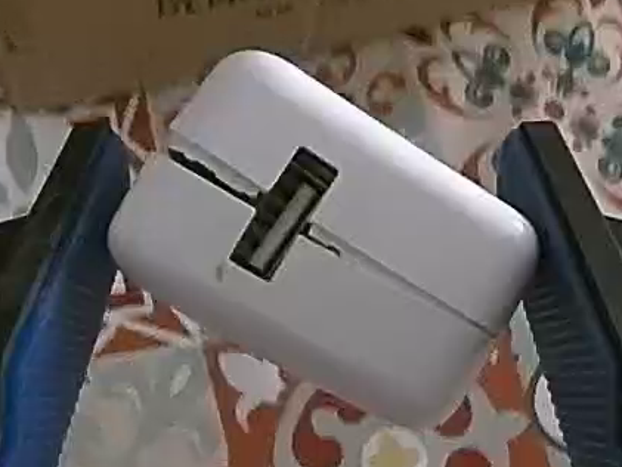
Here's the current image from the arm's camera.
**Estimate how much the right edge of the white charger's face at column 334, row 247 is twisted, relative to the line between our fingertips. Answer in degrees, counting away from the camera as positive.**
8

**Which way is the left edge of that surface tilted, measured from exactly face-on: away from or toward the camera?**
Toward

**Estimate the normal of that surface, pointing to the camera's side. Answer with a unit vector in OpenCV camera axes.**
[0.15, 0.04, -0.99]

